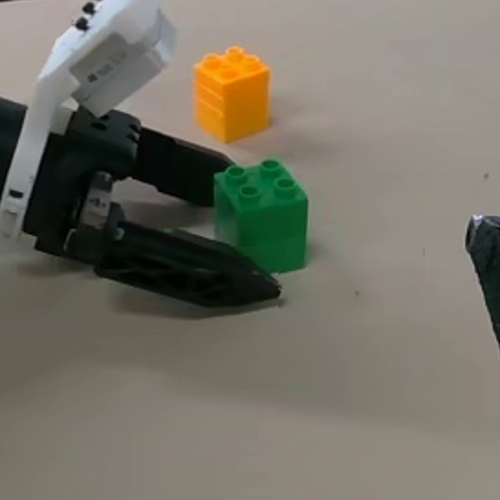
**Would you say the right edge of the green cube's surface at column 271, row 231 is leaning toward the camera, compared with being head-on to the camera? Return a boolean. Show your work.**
Normal (right, down, forward): (0.31, 0.60, -0.74)
Result: False

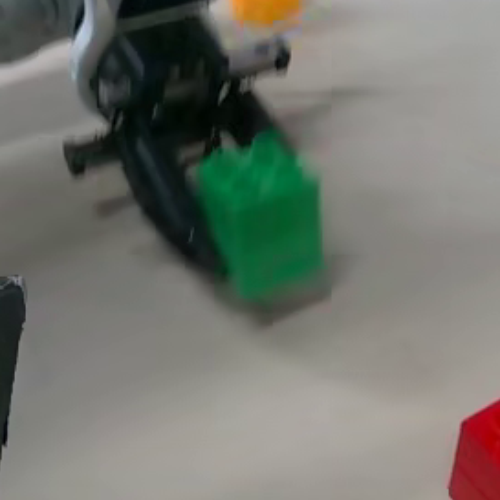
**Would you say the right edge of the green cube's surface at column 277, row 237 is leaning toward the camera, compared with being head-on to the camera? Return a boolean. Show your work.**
Normal (right, down, forward): (0.39, 0.55, -0.74)
Result: False

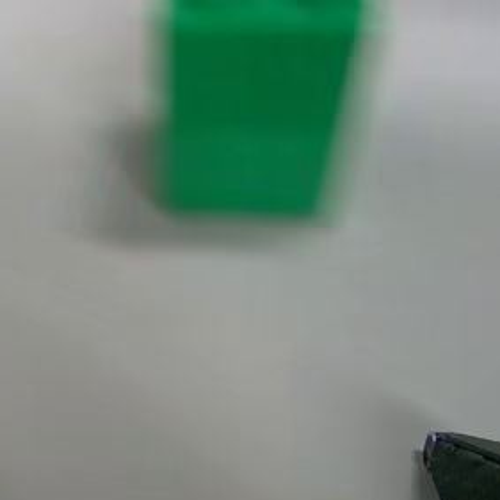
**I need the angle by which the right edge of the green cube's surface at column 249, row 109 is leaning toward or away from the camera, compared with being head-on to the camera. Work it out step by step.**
Normal (right, down, forward): (-0.05, 0.73, -0.68)
Result: Toward the camera by 3°

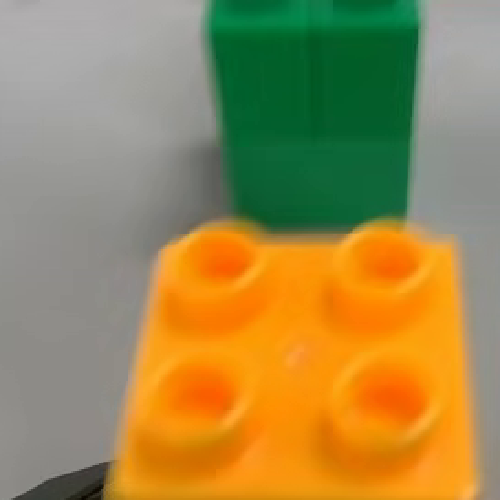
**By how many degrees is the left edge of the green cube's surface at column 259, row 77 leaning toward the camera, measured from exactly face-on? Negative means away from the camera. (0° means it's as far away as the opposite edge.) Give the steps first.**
Normal (right, down, forward): (-0.09, 0.62, -0.78)
Result: -5

